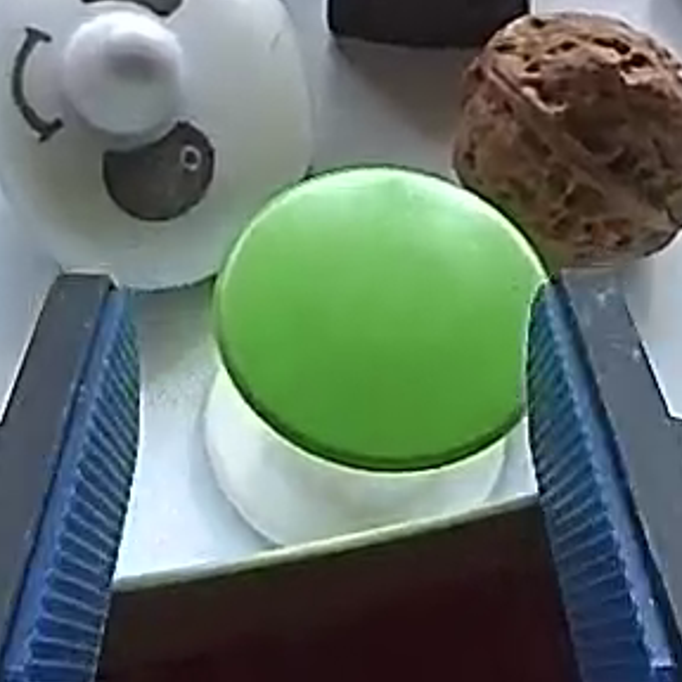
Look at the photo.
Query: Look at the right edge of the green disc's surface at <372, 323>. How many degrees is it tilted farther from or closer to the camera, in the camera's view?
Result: farther from the camera by 6°
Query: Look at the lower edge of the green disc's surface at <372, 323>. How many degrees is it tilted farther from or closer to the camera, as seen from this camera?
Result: closer to the camera by 24°
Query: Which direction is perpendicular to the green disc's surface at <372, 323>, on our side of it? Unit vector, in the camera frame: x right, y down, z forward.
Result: [0.08, -0.40, -0.91]
